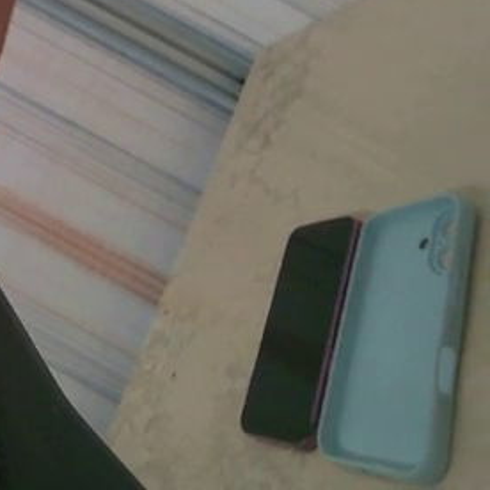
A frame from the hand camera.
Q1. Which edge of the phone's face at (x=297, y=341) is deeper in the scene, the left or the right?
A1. The left edge.

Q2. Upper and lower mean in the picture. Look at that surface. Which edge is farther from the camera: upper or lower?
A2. The upper edge.

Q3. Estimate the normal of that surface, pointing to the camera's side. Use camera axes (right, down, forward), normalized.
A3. (-0.79, -0.42, -0.45)

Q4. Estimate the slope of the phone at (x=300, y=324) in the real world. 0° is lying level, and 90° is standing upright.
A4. 3 degrees.

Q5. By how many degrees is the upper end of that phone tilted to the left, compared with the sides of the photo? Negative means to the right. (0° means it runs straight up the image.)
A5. -14

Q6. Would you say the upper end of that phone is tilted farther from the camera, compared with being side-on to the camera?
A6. Yes.

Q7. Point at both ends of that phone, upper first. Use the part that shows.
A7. (x=329, y=211) and (x=270, y=443)

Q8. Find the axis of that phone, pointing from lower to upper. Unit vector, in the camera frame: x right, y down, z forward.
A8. (0.29, -0.90, 0.32)

